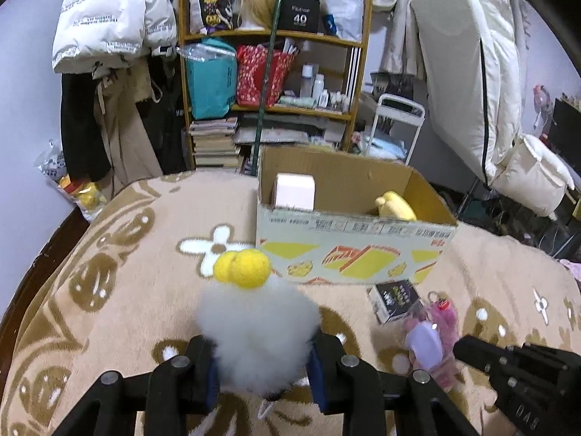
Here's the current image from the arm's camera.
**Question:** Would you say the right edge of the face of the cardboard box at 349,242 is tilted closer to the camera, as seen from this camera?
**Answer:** nope

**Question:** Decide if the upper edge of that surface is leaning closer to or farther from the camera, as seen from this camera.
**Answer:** closer

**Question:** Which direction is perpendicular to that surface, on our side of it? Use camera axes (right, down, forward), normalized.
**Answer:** x=0.07, y=0.64, z=-0.76

